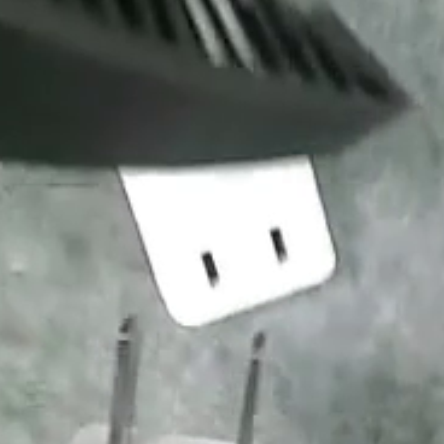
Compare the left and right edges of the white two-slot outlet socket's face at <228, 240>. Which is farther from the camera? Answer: Right
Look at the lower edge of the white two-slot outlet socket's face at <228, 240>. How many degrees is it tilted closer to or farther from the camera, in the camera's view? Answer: Farther by 17°
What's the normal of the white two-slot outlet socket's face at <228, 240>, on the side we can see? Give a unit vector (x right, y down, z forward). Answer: (0.16, 0.28, -0.95)
